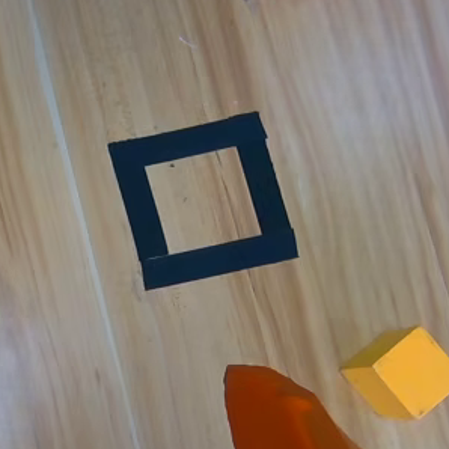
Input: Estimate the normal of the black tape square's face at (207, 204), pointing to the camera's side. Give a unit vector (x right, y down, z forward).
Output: (0.28, -0.30, -0.91)
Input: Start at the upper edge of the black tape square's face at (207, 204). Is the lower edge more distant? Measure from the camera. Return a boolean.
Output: False
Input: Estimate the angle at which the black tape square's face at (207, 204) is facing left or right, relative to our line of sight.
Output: 15° right
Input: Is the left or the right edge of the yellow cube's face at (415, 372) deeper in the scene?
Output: Right
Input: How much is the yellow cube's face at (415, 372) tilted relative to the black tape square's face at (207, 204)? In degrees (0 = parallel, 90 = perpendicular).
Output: 1°
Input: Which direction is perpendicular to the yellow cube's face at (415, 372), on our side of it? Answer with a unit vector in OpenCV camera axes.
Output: (0.27, -0.29, -0.92)
